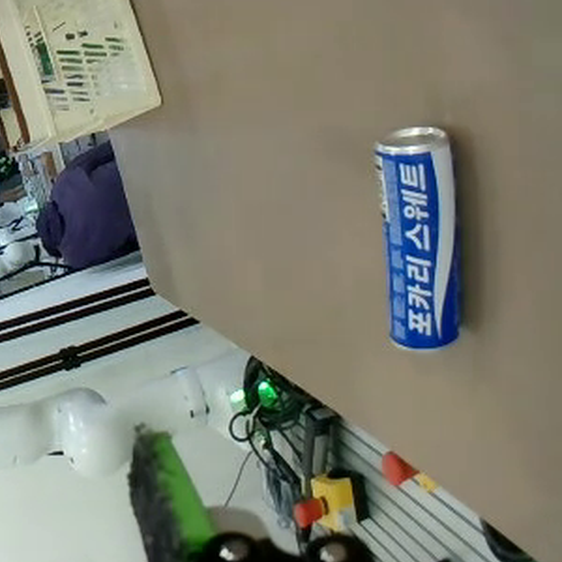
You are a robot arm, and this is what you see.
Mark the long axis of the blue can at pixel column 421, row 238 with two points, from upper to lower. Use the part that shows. column 407, row 128 and column 427, row 349
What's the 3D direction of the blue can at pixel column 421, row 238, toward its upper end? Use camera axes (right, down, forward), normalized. [-0.14, -0.92, -0.37]
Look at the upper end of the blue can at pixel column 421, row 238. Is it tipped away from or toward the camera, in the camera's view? Toward
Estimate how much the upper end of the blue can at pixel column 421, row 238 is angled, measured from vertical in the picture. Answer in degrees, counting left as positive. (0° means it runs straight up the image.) 5
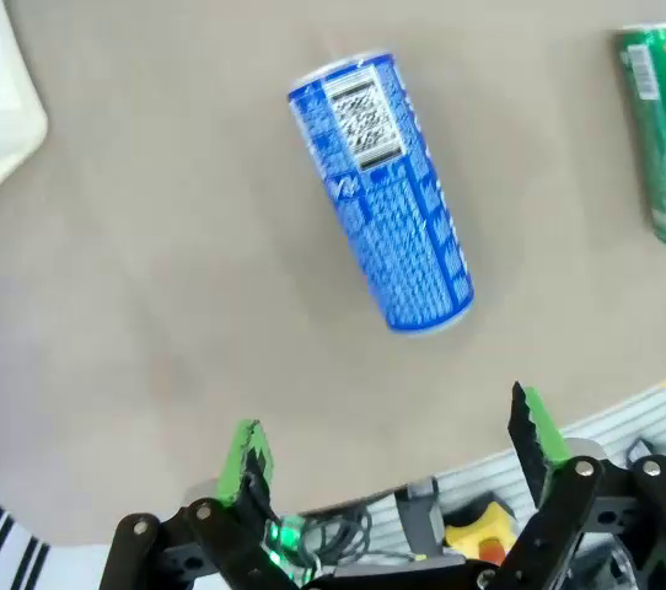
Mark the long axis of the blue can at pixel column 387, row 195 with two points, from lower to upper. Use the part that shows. column 435, row 329 and column 336, row 62
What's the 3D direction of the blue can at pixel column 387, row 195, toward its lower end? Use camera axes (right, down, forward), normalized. [0.38, 0.84, 0.38]
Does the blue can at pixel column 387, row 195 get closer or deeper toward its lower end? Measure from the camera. Deeper
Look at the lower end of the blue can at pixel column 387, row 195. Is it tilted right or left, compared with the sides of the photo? Right
